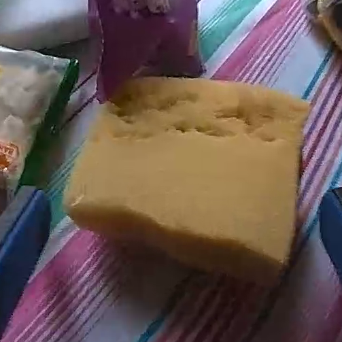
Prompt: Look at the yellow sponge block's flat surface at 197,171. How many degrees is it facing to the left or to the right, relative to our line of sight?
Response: left by 2 degrees

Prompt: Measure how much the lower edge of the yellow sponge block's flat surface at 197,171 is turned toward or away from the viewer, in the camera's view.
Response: toward by 36 degrees

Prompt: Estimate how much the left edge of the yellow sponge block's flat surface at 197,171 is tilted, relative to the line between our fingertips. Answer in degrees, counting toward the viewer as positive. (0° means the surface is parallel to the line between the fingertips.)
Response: -4

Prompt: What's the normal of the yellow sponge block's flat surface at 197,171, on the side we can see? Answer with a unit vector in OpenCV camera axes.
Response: x=-0.07, y=-0.59, z=-0.80

